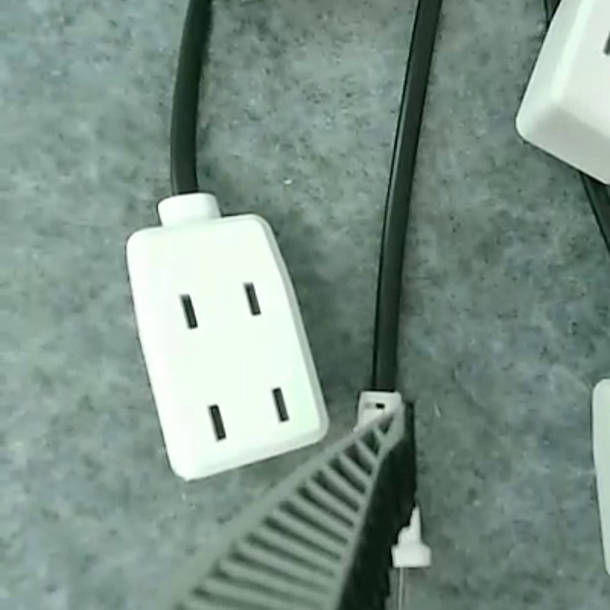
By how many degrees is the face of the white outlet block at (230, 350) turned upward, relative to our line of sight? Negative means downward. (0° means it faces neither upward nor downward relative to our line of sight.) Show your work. Normal (right, down, forward): [0.01, -0.17, -0.99]
Result: 6
